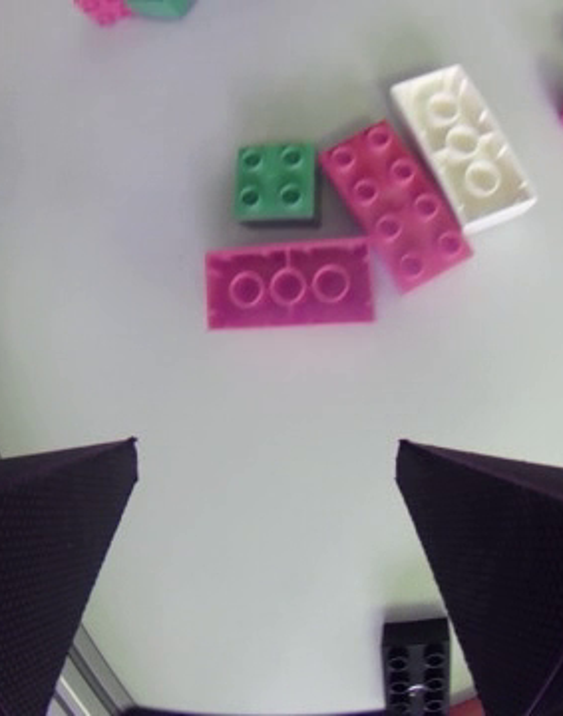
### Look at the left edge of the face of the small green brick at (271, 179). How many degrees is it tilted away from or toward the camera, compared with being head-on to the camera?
away by 16 degrees

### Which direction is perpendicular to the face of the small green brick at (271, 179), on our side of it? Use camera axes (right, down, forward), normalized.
(-0.24, 0.03, -0.97)

